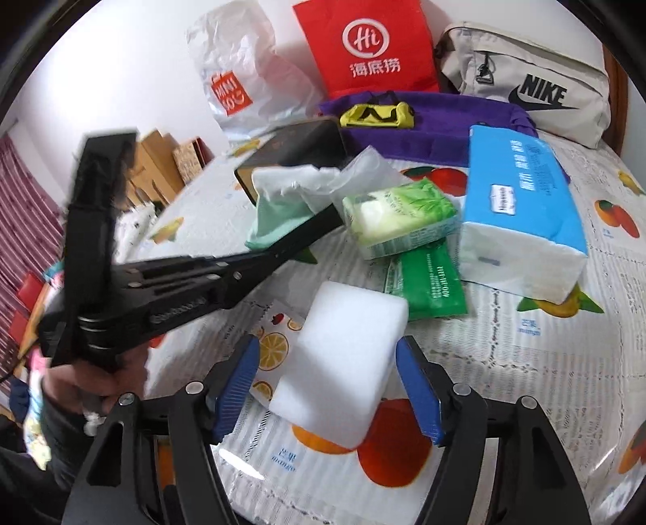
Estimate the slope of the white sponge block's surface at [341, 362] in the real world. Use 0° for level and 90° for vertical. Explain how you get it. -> Normal (right, down, forward): [-0.28, -0.50, -0.82]
Up: [-0.29, -0.62, -0.73]
Result: 9 deg
